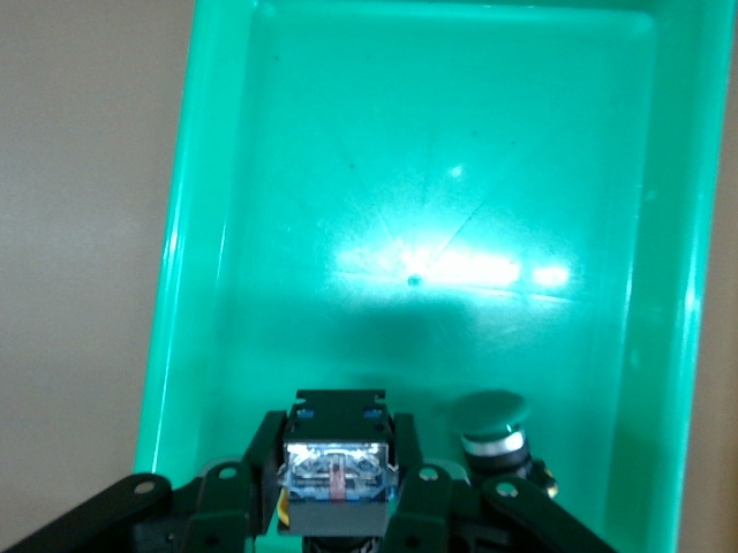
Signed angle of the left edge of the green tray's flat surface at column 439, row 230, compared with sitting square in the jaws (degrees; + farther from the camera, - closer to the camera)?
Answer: 7
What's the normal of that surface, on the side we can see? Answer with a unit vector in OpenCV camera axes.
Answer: [-0.13, -0.04, -0.99]
